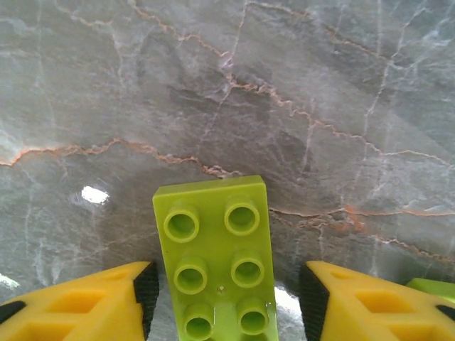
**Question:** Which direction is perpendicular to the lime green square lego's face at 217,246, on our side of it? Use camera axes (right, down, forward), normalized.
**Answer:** (0.04, 0.21, -0.98)

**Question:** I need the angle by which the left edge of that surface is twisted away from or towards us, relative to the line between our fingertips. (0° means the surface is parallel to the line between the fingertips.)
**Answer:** 3° towards

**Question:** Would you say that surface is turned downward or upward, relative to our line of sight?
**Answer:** down

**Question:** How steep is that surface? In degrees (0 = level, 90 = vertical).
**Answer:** 1°

